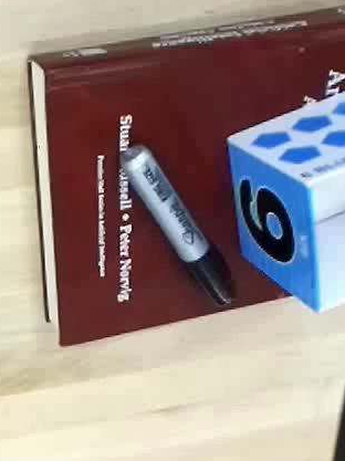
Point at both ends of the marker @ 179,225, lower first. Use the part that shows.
231,303 and 126,148
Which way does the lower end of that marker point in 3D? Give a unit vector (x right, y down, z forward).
[0.45, 0.66, 0.60]
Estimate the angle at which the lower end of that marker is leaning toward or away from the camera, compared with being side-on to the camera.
away from the camera by 37°
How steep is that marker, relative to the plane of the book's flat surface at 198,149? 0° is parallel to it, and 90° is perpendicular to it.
2°
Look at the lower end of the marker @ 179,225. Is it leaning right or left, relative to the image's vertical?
right
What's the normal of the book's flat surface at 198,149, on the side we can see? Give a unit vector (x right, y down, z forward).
[0.42, 0.38, -0.82]
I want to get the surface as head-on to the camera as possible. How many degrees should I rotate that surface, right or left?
turn it left by 28°
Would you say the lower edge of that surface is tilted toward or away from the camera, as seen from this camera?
away from the camera
